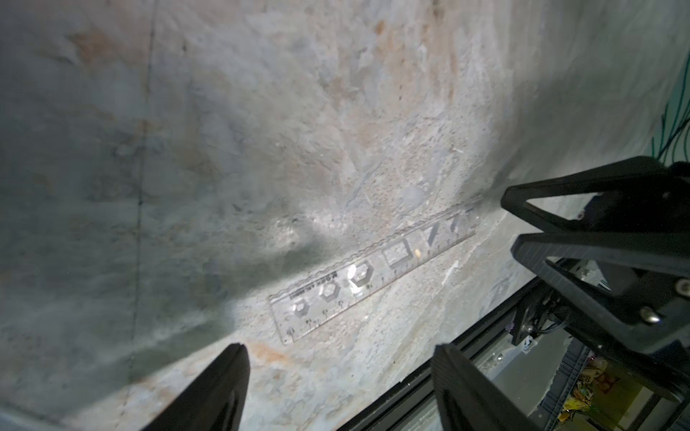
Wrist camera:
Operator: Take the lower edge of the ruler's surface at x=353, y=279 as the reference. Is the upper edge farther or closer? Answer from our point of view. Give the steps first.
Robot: Normal (right, down, forward): x=0.52, y=0.33, z=-0.79
Result: Closer.
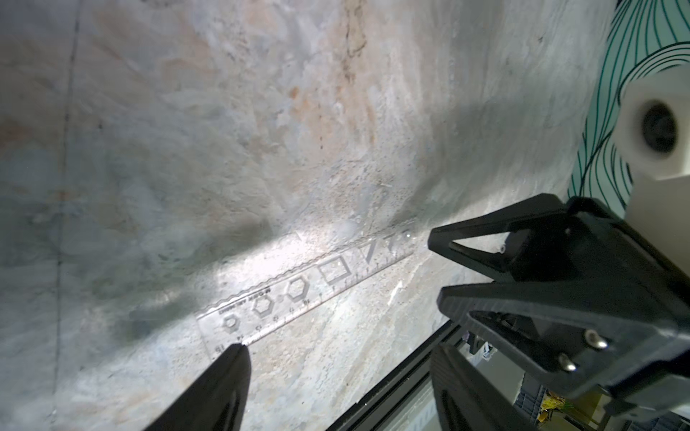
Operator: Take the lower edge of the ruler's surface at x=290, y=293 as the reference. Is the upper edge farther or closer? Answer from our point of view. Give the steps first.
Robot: Normal (right, down, forward): x=0.60, y=0.25, z=-0.76
Result: Closer.
